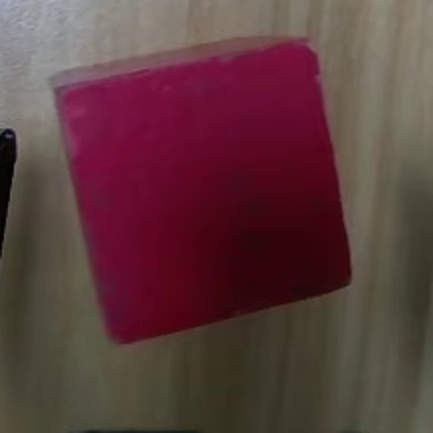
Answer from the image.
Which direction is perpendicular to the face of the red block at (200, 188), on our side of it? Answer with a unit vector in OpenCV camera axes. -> [0.23, 0.22, -0.95]
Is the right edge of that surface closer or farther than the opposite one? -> farther
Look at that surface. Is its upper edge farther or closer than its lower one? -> closer
